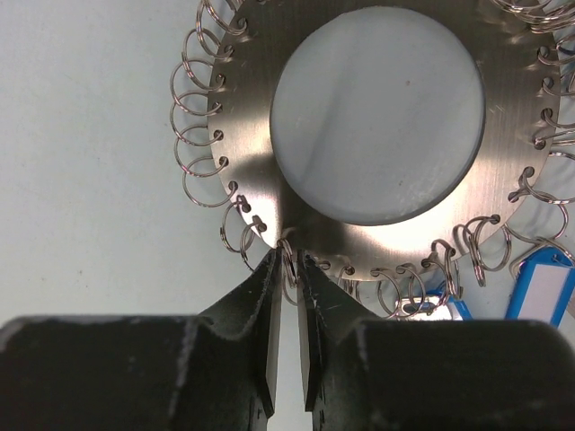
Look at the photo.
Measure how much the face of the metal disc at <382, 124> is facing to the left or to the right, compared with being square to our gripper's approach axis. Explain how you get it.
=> Normal (right, down, forward): x=-0.09, y=0.24, z=-0.97
Fingers: x=0.01, y=-0.77, z=0.64
Result: 6° to the left
